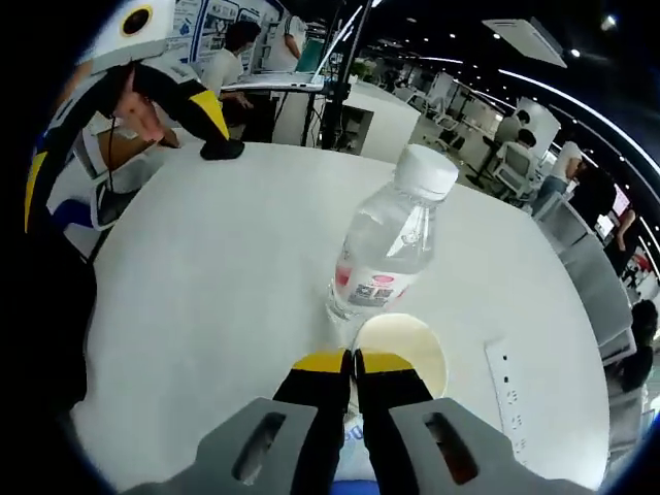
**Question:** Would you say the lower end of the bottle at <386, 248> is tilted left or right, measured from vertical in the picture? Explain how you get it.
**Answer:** Ends: lower <330, 341>; upper <437, 151>
Result: Left.

